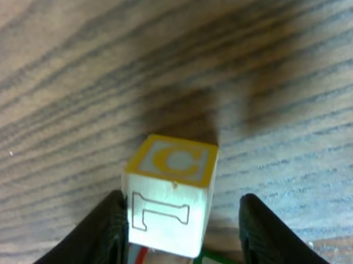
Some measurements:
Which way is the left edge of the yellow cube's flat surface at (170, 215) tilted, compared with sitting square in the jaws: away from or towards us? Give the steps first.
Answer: Normal (right, down, forward): [-0.20, 0.24, -0.95]
Line between the fingertips: [1.00, 0.01, -0.05]
Result: Away.
